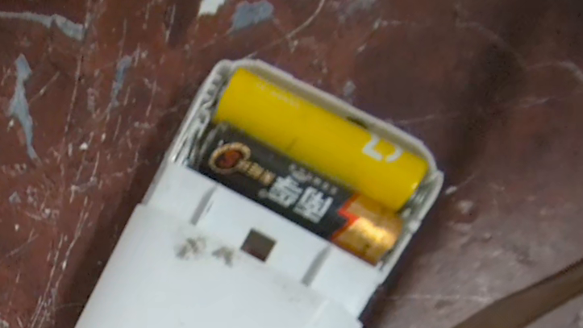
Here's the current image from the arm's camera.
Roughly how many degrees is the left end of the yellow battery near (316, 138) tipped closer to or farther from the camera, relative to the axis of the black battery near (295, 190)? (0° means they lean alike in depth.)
Farther from the camera by 1 degree.
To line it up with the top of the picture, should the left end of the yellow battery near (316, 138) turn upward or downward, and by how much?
Turn it downward by 27 degrees.
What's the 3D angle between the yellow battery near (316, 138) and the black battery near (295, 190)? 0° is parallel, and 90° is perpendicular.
1 degree.
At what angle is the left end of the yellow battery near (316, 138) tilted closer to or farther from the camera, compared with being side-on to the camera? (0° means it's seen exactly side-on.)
Closer to the camera by 4 degrees.
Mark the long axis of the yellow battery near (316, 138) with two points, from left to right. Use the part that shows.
(223, 91) and (416, 189)
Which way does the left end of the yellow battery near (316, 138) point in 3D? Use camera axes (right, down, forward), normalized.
x=-0.87, y=-0.49, z=-0.06
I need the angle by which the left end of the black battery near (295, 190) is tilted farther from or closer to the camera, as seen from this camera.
Closer to the camera by 6 degrees.
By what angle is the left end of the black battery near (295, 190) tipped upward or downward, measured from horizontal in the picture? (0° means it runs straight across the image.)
Upward by 29 degrees.
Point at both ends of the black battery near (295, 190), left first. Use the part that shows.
(201, 139) and (394, 245)
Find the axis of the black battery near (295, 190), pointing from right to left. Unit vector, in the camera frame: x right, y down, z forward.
x=-0.86, y=-0.51, z=-0.08
